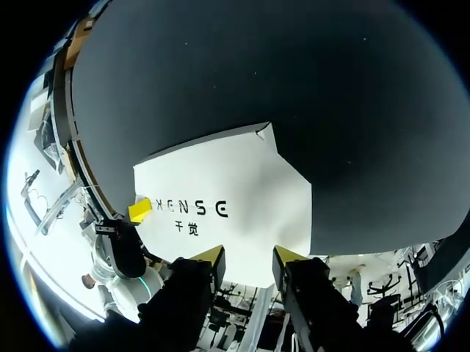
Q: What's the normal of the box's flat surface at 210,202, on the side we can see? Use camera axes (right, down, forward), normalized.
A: (-0.47, 0.12, -0.88)
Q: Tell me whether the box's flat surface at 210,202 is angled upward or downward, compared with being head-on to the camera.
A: down
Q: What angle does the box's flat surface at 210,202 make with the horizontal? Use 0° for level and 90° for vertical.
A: 23 degrees
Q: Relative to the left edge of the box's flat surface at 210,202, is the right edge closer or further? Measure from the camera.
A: closer
